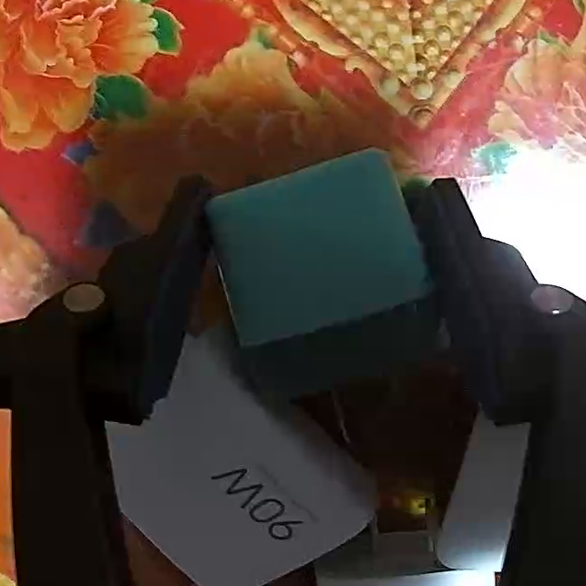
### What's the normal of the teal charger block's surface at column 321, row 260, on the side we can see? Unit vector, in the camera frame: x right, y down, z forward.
(-0.12, -0.13, -0.98)

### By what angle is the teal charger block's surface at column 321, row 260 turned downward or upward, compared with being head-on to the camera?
upward by 11°

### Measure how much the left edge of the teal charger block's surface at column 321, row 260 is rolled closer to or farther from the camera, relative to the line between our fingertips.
farther from the camera by 5°

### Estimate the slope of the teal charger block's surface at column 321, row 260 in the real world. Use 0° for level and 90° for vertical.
16°

